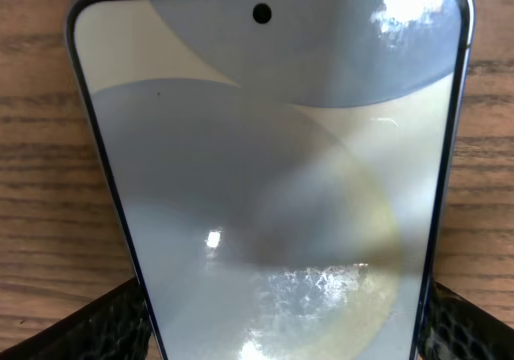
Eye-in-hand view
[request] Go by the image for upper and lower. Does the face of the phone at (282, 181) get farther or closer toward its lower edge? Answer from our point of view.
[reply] Farther
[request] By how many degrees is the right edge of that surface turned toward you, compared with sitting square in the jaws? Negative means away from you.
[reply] 2
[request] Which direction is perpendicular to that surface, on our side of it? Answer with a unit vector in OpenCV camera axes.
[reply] [-0.13, 0.41, -0.90]
